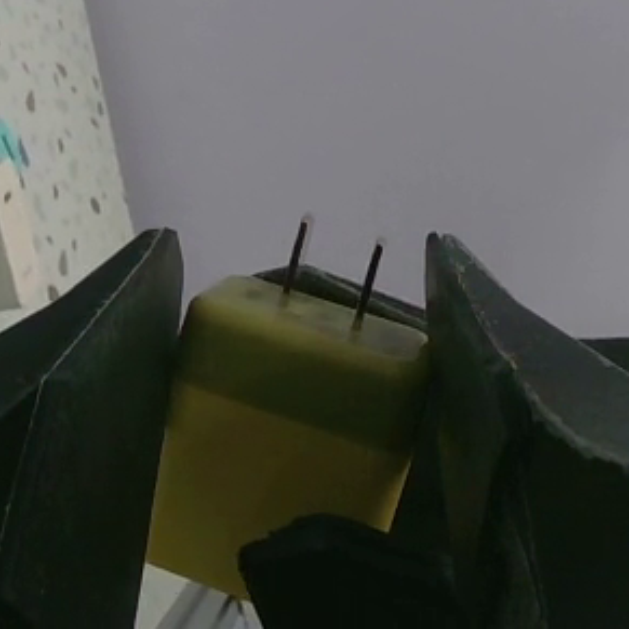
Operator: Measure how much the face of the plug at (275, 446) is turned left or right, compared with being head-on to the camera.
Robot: 11 degrees left
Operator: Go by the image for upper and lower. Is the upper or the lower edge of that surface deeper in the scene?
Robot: the lower edge
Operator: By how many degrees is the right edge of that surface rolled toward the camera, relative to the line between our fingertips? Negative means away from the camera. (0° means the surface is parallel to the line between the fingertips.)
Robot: 6
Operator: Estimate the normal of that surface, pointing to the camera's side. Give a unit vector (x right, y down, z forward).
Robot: (-0.13, 0.27, -0.95)
